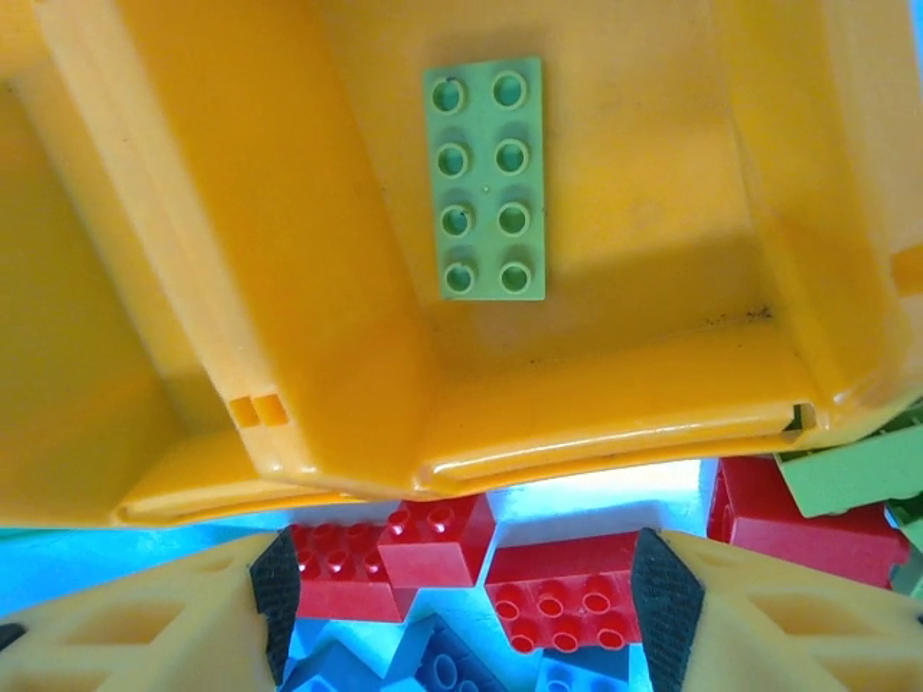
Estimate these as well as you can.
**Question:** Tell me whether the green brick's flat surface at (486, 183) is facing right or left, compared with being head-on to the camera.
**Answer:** left

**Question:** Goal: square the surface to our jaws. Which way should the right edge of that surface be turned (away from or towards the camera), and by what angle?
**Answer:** turn it away from the camera by 12 degrees

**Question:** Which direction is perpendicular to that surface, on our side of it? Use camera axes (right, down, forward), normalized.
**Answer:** x=-0.21, y=0.35, z=-0.91

